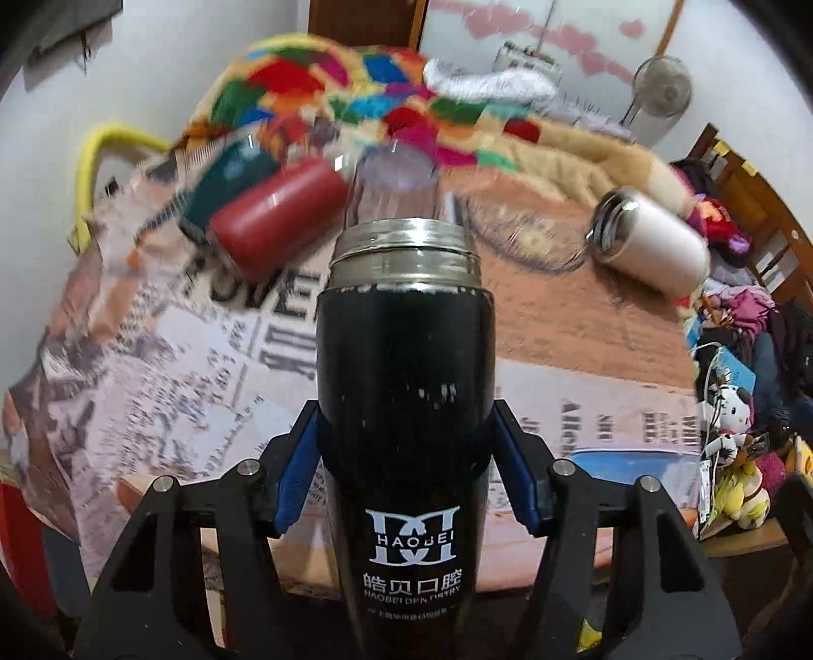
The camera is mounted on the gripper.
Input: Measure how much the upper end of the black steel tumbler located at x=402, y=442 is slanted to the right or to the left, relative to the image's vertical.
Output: 2° right
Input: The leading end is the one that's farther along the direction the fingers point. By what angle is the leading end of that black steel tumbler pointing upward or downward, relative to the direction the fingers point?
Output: 70° up
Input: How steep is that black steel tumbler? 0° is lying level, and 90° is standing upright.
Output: 22°
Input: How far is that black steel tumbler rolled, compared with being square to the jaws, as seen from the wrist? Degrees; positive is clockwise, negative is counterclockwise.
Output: 1
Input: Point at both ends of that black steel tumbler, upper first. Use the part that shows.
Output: x=408, y=218 and x=396, y=659
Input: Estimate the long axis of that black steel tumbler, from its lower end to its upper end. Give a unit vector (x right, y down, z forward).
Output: [0.03, -1.00, 0.08]
